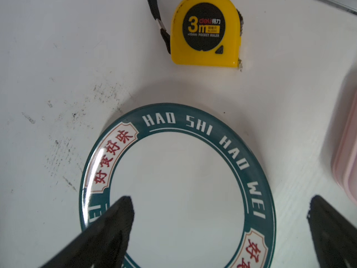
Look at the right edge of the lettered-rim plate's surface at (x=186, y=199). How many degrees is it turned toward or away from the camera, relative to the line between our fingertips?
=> Toward the camera by 11°.
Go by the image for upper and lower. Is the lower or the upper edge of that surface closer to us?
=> The upper edge.
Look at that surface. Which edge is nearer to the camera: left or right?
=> The right edge.
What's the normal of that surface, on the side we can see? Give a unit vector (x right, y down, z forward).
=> (-0.39, 0.17, -0.91)
